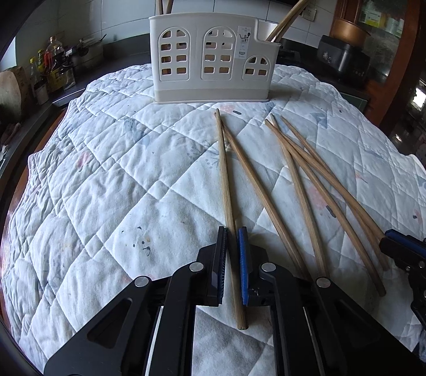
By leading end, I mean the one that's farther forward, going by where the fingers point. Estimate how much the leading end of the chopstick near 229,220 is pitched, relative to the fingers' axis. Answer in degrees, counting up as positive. 39
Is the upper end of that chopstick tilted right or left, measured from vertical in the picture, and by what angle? left by 6°
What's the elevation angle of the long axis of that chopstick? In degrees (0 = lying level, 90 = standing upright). 1°
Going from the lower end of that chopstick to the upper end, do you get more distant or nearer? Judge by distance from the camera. more distant
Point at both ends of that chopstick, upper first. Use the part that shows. 218,108 and 242,329
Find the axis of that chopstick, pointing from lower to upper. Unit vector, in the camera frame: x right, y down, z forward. [-0.04, -0.81, 0.58]
